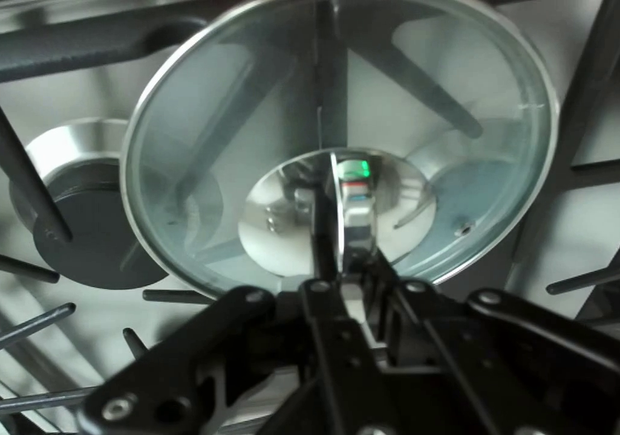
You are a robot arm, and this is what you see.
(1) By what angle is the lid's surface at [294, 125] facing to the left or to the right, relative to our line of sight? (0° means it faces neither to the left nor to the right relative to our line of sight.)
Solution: 12 degrees right
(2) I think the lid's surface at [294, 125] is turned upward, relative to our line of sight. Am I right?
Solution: no
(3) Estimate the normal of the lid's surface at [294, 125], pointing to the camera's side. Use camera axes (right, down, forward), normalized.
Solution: [0.21, 0.61, -0.76]
